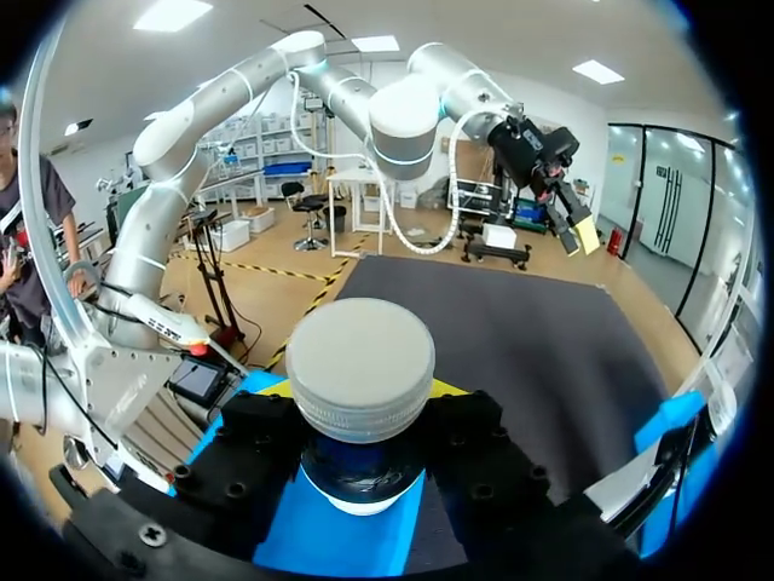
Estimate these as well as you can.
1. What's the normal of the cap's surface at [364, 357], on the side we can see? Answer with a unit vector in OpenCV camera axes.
[0.06, -0.70, -0.72]
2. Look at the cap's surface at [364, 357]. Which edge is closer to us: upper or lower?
The lower edge.
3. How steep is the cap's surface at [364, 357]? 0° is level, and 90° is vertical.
13°.
